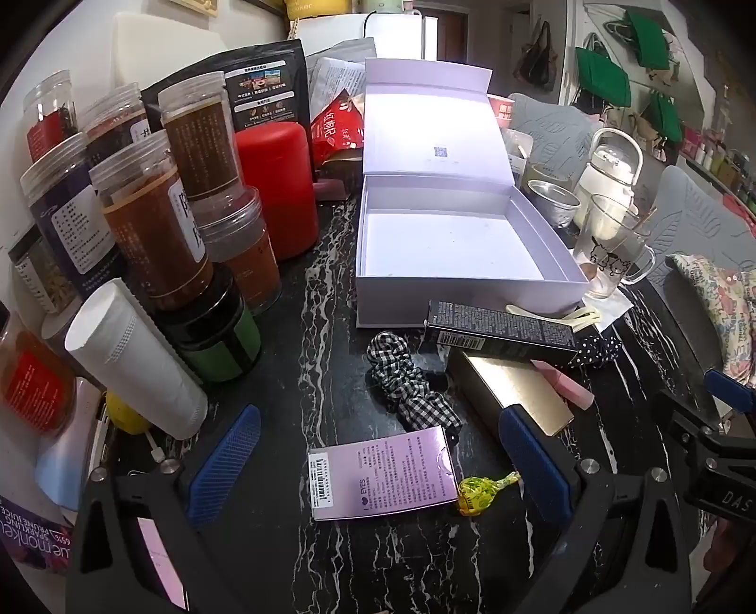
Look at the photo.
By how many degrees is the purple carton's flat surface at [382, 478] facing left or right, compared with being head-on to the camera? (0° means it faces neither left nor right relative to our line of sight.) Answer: Left by 10°
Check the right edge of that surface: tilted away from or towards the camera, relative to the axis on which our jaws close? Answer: Towards
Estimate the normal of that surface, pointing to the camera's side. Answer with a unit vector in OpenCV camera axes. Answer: x=-0.19, y=-0.64, z=-0.74
